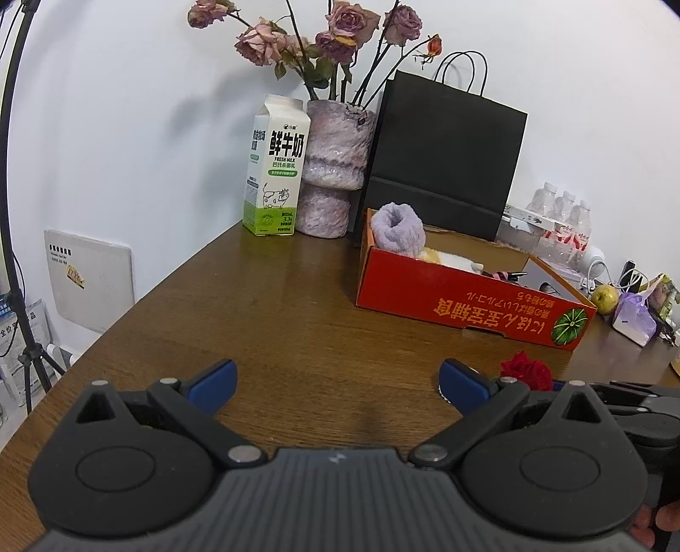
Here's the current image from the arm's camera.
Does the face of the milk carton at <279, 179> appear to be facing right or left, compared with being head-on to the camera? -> Right
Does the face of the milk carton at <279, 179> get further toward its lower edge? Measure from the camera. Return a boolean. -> True
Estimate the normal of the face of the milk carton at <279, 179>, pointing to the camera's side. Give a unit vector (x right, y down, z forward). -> [0.55, 0.42, -0.73]
